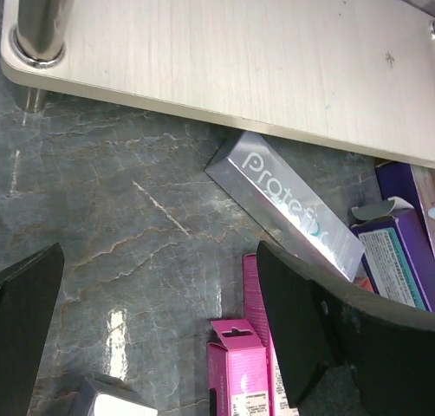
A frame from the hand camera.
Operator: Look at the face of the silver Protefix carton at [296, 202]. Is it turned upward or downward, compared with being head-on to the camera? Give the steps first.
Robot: Normal (right, down, forward): (0.55, -0.17, -0.82)
Result: Up
